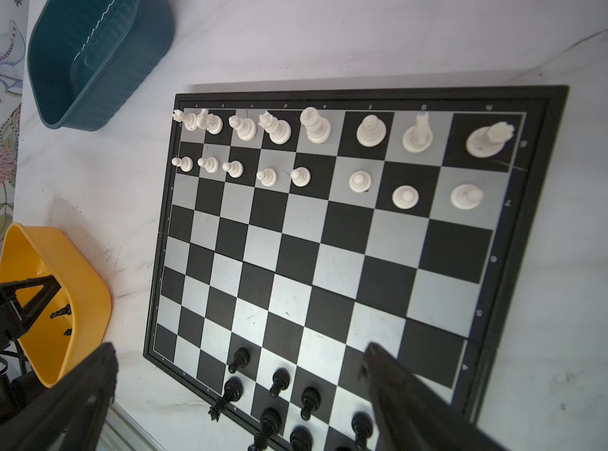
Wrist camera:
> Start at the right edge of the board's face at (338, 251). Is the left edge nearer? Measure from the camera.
No.
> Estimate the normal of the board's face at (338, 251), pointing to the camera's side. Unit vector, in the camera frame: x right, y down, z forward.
[-0.26, 0.05, -0.97]
